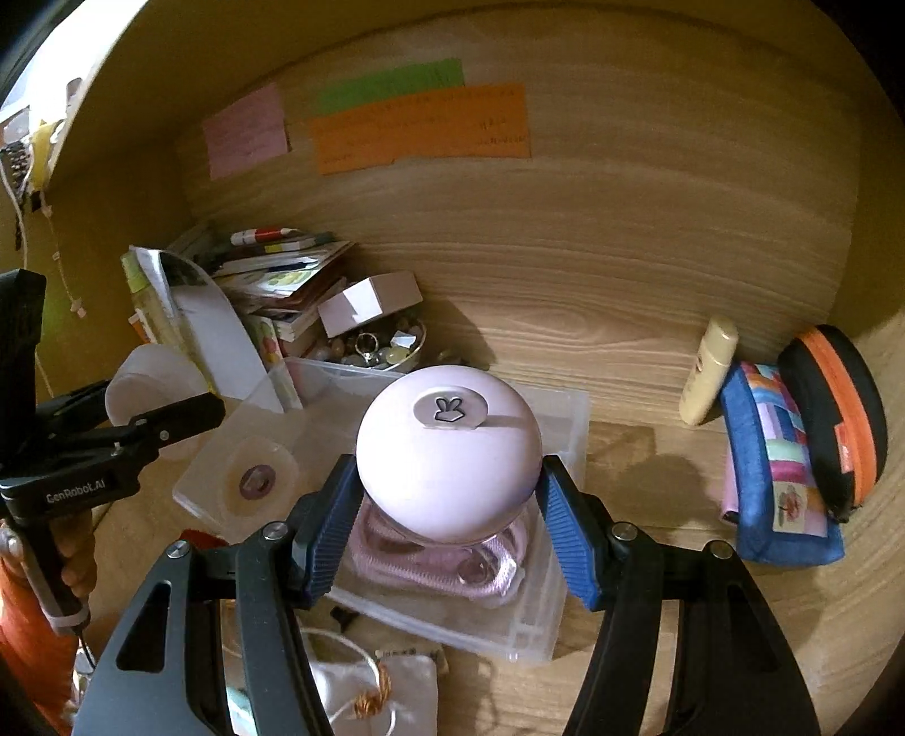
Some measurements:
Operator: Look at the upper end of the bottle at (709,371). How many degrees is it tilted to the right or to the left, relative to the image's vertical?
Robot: 22° to the right.
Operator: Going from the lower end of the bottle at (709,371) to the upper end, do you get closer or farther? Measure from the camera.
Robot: Closer.
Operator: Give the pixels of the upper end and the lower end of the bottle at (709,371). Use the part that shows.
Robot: (728,318) and (686,423)
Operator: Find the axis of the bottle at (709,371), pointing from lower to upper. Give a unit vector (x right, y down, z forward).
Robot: x=-0.10, y=-0.78, z=-0.62
